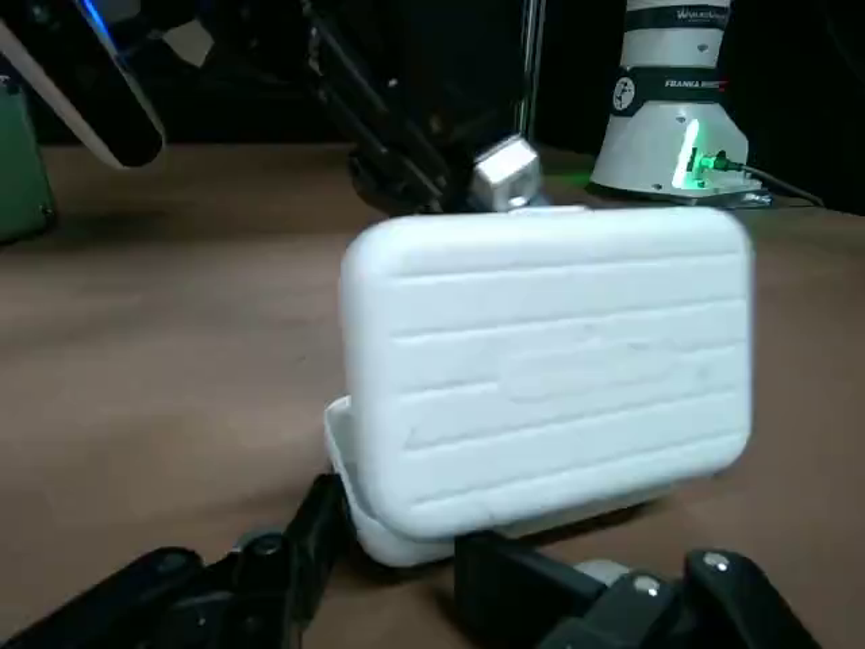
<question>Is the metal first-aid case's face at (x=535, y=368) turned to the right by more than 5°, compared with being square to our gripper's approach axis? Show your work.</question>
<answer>Normal (right, down, forward): [0.27, 0.09, -0.96]
Fingers: [0.02, -0.11, 0.99]
Result: yes</answer>
